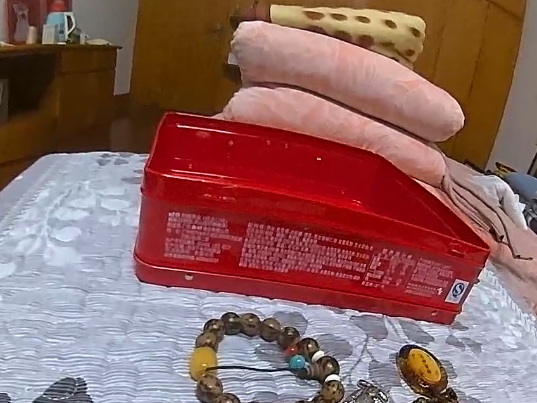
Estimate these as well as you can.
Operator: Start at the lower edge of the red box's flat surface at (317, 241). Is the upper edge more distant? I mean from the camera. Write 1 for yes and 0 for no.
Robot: 0
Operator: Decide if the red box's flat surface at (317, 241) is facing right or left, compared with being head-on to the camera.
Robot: right
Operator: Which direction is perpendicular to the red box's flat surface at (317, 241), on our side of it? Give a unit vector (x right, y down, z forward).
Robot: (0.17, 0.36, -0.92)
